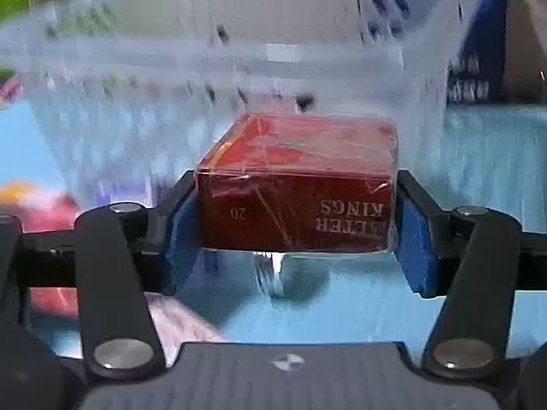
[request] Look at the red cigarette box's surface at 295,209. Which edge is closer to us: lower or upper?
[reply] upper
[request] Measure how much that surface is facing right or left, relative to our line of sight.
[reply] left by 4 degrees
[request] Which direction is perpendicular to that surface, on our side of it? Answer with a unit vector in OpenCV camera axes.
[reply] (-0.10, 0.28, -0.96)
